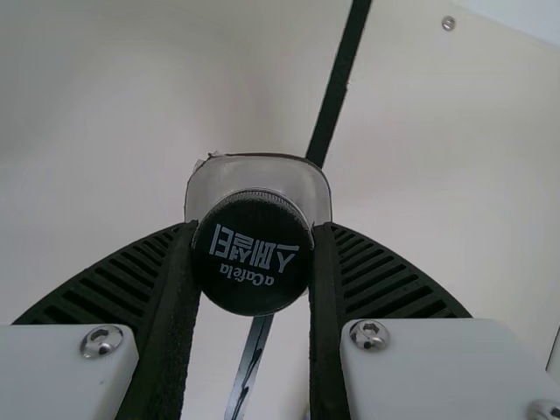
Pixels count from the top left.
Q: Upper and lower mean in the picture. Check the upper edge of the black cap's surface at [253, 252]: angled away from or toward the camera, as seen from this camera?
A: Toward.
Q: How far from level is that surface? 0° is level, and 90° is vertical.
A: 9 deg.
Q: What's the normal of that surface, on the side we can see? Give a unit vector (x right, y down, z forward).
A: (-0.03, 0.13, -0.99)
